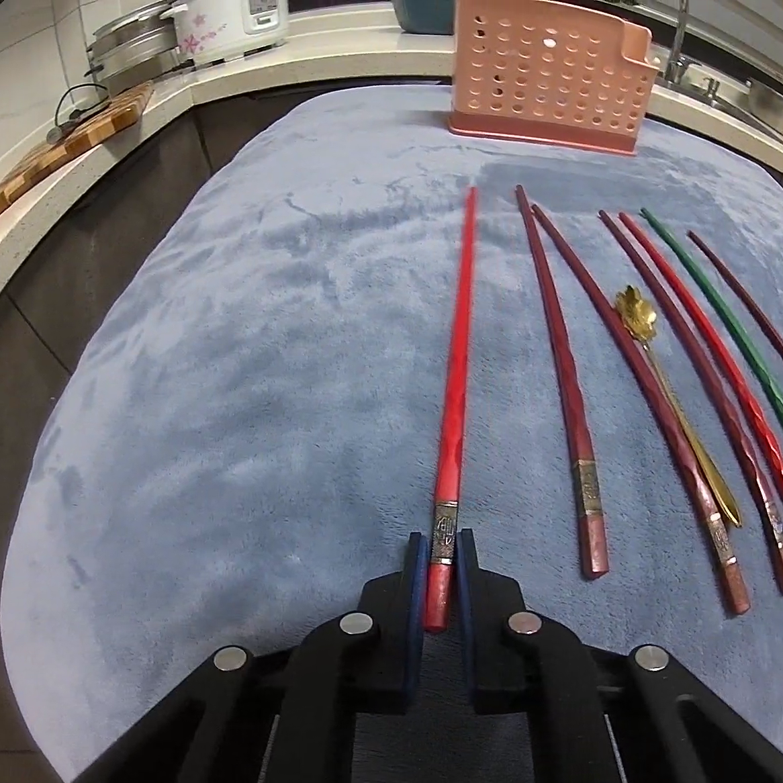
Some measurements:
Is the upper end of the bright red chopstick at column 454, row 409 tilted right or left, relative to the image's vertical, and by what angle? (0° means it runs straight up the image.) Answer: 5 degrees right
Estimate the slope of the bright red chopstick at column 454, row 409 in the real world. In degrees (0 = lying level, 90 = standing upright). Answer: 1 degree
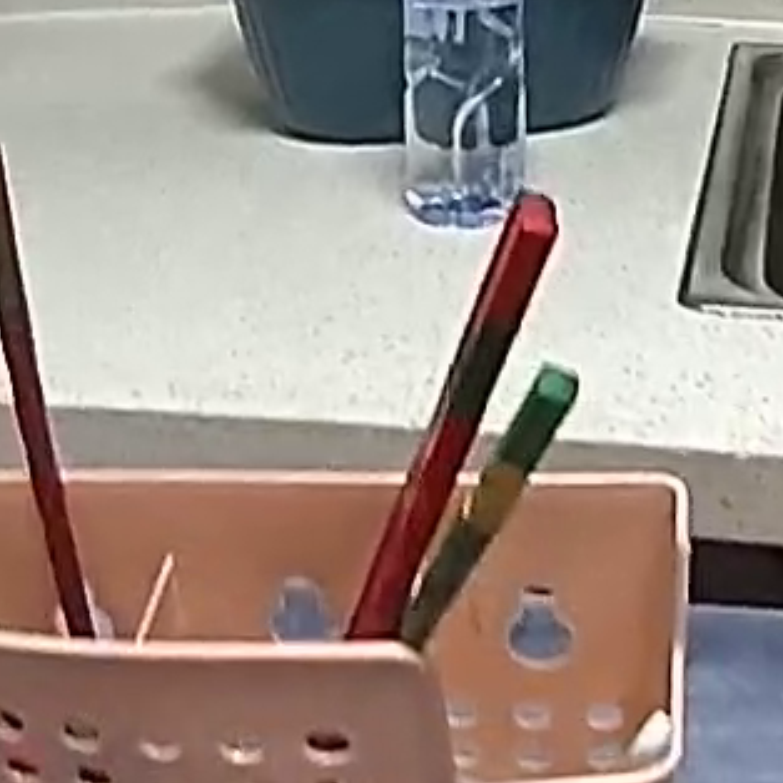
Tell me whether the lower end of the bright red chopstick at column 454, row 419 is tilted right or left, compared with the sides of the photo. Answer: left
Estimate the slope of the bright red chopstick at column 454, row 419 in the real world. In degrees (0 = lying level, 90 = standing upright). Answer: 67 degrees
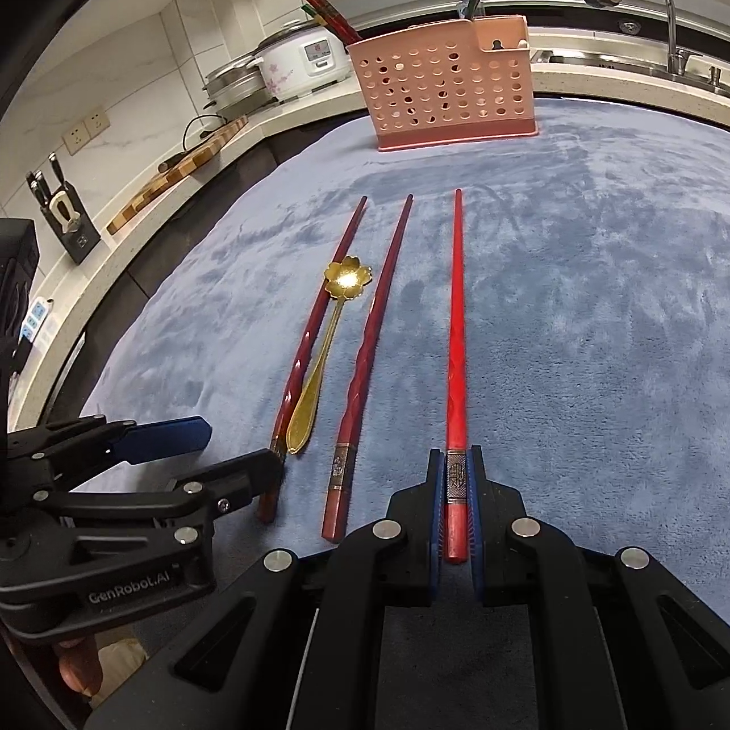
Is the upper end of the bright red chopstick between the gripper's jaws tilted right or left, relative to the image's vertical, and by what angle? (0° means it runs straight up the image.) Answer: 1 degree right
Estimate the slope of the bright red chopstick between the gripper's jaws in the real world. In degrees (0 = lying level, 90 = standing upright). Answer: 3 degrees
